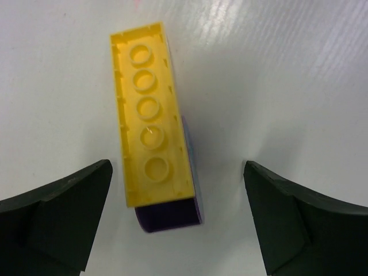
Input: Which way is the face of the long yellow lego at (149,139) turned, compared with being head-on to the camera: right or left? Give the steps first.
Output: Normal (right, down, forward): (-0.25, -0.19, -0.95)
Result: Left
